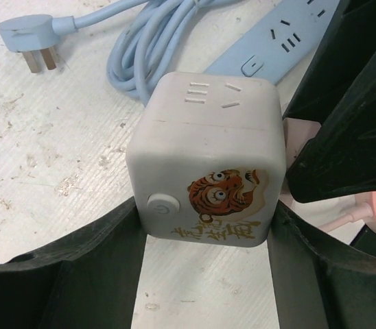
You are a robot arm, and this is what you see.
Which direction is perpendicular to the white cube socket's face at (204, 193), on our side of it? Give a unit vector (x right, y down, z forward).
(-0.13, 0.63, -0.76)
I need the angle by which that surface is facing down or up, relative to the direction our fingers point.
11 deg up.
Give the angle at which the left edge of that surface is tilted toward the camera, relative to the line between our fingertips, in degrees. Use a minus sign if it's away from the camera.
-2
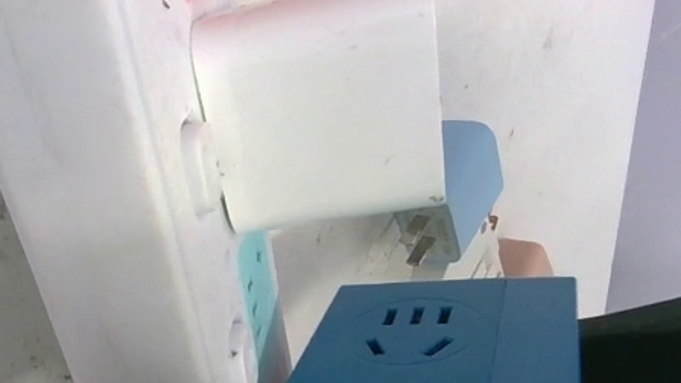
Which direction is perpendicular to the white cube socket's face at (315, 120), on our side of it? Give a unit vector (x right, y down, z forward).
(0.12, 0.30, -0.95)
